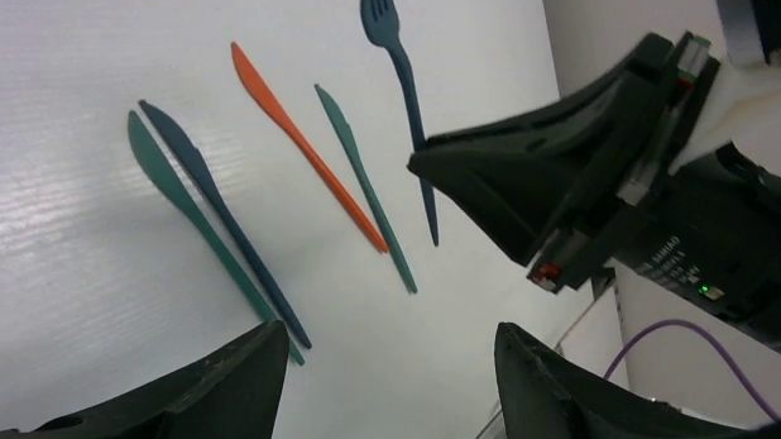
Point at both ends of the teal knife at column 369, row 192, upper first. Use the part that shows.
column 321, row 82 and column 414, row 293
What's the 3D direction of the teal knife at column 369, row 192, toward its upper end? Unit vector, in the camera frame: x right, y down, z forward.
[-0.38, -0.88, -0.26]
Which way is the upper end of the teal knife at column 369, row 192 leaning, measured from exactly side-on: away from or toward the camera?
Toward the camera
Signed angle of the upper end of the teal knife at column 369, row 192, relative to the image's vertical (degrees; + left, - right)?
24
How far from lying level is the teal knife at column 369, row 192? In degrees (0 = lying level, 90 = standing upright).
1°
